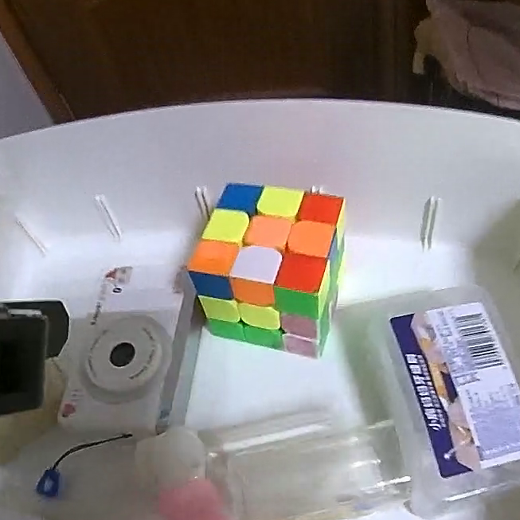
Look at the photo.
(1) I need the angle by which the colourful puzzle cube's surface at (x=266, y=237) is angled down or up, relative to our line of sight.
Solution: 41° up.
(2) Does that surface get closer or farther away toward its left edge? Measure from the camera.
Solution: Farther away.
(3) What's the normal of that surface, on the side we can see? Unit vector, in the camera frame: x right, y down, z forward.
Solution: [-0.13, -0.61, -0.78]
